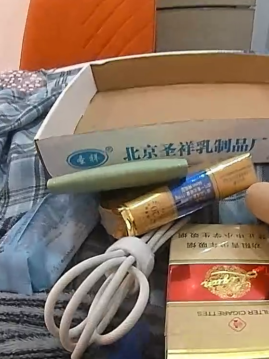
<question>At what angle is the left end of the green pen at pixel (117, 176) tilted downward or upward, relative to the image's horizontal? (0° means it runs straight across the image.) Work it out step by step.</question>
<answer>Ends: left (47, 188); right (188, 168)
Result: 8 degrees downward.</answer>
